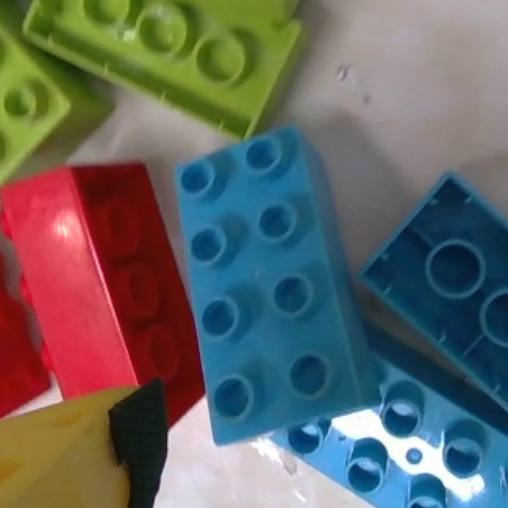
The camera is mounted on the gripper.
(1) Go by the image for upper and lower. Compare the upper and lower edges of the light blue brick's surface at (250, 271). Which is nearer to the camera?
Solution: the lower edge
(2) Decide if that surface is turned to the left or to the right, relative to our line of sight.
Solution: to the left
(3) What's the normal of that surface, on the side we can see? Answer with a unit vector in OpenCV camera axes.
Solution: x=-0.35, y=-0.25, z=-0.90
